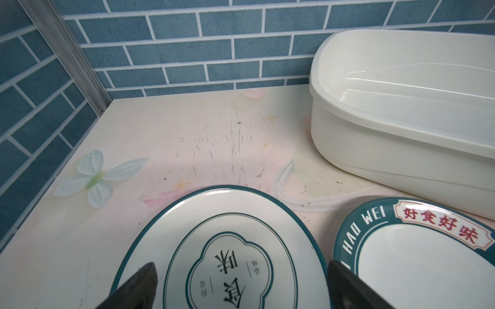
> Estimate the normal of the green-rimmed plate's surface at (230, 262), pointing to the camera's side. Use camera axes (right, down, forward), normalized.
[-0.01, -0.70, -0.71]
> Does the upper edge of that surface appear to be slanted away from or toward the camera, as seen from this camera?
Away from the camera.
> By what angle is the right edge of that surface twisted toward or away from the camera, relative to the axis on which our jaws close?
3 deg toward the camera.
